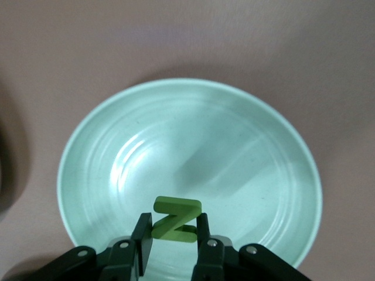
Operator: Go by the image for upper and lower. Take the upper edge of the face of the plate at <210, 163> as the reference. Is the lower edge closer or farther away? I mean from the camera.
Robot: Farther away.
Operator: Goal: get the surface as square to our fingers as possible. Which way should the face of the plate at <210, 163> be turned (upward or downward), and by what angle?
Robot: Turn it 13 deg up.
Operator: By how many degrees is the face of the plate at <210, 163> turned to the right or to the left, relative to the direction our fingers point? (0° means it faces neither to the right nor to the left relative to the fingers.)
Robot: 6 deg left.
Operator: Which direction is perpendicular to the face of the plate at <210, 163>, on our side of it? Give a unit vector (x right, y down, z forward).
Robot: x=-0.10, y=0.33, z=-0.94
